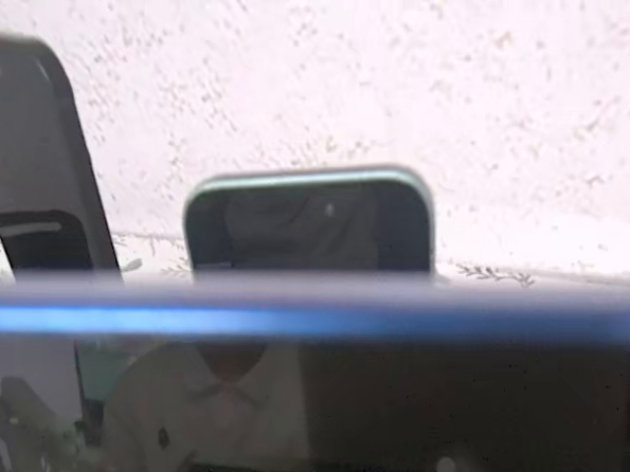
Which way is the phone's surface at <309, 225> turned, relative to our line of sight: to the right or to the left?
Left.
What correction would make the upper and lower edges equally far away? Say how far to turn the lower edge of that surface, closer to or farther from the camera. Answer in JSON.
{"turn": "closer", "degrees": 17}
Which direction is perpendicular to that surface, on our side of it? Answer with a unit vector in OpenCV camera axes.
x=-0.17, y=0.30, z=-0.94
